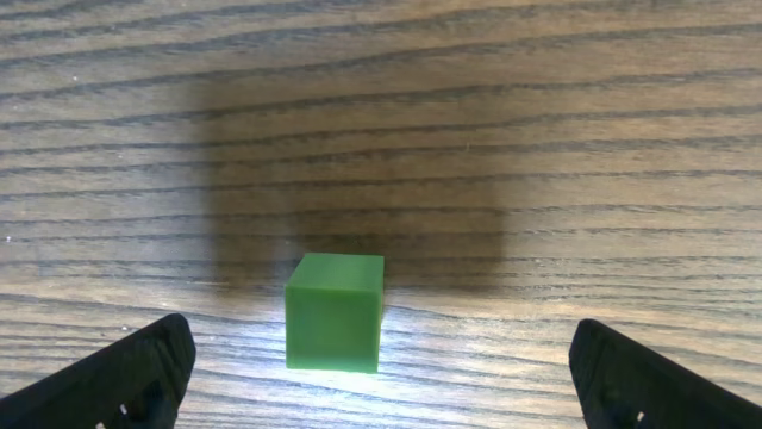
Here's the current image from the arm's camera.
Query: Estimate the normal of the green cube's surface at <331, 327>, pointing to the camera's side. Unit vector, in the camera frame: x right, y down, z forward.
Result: (-0.02, 0.19, -0.98)
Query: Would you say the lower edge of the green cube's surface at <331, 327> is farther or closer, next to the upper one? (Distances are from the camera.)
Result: farther
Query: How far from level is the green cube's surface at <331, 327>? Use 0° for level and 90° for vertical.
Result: 1°
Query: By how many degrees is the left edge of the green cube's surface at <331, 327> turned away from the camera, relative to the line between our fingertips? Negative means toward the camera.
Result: 1
